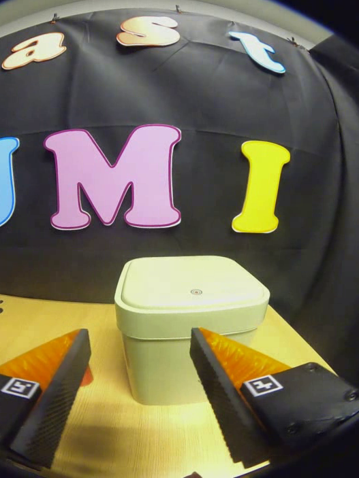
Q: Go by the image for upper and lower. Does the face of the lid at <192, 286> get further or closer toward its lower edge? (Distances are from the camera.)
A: closer
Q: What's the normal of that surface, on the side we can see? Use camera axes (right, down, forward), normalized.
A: [0.00, -0.97, -0.24]
